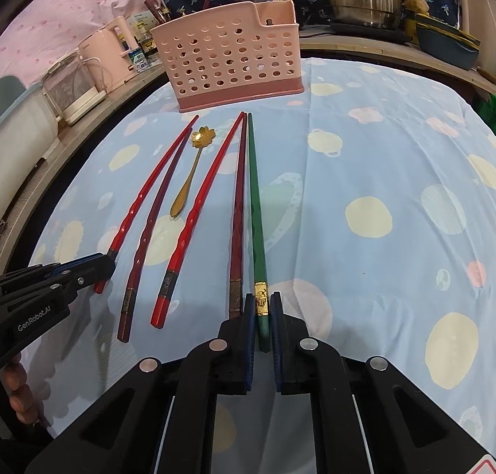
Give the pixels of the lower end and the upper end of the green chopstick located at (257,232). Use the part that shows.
(265,352) and (249,113)
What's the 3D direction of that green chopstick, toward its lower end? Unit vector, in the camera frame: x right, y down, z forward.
[0.03, 0.83, -0.55]
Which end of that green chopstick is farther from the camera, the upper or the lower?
the upper end
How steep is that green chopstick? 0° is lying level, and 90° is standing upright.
1°
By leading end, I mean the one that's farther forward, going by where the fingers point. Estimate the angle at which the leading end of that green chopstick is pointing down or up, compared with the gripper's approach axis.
up by 44°
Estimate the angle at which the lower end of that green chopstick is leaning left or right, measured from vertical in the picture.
right by 4°
